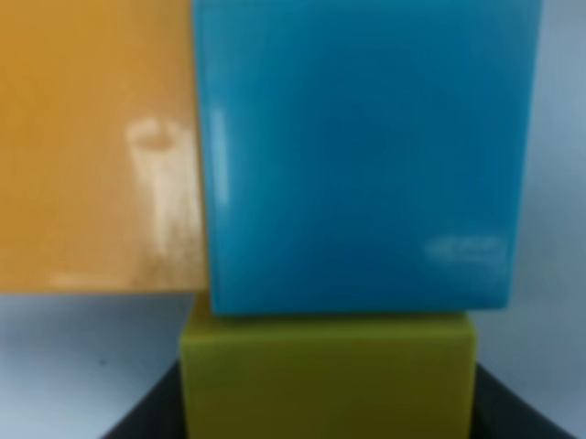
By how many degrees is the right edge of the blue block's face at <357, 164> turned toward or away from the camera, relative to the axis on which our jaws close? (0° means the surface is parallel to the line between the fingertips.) 0°
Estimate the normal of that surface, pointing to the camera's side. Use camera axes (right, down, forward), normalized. (0.00, 0.23, -0.97)
